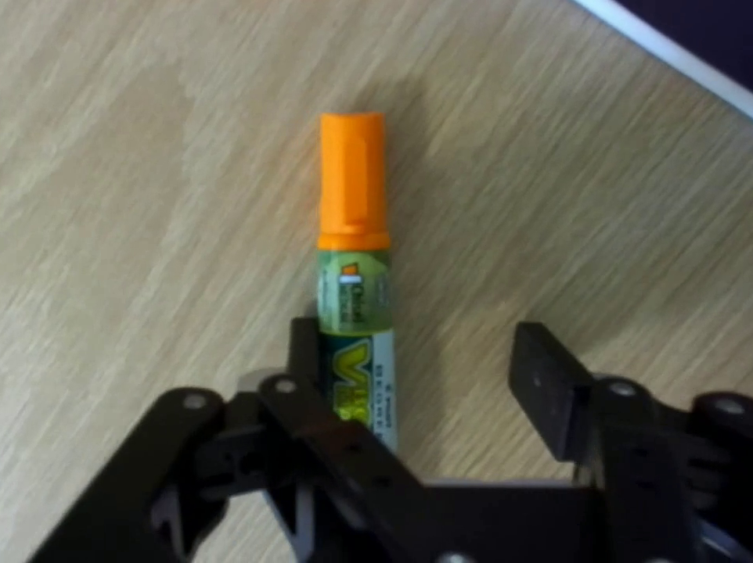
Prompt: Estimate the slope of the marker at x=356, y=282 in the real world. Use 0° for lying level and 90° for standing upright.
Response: 4°

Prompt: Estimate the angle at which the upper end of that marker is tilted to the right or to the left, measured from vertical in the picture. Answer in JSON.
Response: {"direction": "left", "degrees": 2}

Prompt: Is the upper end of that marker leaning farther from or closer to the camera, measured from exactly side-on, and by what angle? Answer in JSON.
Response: {"direction": "closer", "degrees": 6}

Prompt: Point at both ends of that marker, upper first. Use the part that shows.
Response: x=349, y=112 and x=363, y=451

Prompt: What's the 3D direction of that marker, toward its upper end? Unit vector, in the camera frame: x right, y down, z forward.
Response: [-0.04, -0.99, -0.10]

